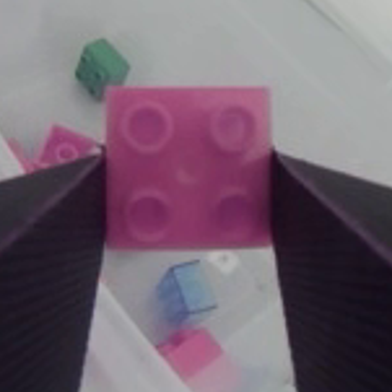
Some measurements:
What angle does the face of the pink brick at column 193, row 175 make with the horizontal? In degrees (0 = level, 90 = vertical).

40 degrees.

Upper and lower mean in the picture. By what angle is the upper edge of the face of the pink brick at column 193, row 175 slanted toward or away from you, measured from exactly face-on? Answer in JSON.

{"direction": "toward", "degrees": 8}

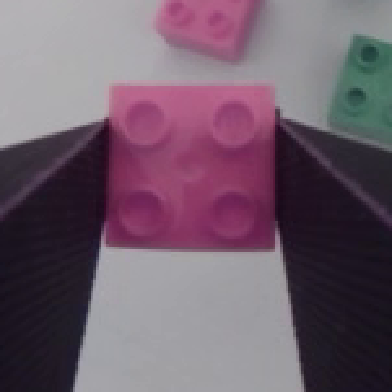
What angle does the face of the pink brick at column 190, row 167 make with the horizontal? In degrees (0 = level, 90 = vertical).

14 degrees.

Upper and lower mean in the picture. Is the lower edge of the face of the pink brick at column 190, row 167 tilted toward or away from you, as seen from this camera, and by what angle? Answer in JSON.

{"direction": "away", "degrees": 1}

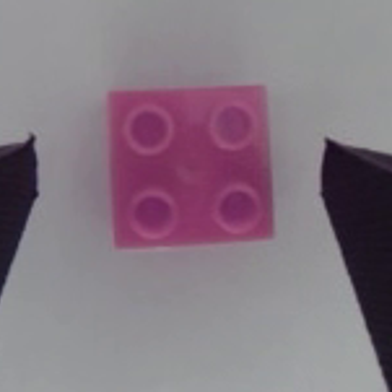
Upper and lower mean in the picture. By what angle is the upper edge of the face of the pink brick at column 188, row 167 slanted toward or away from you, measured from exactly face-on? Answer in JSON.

{"direction": "toward", "degrees": 3}

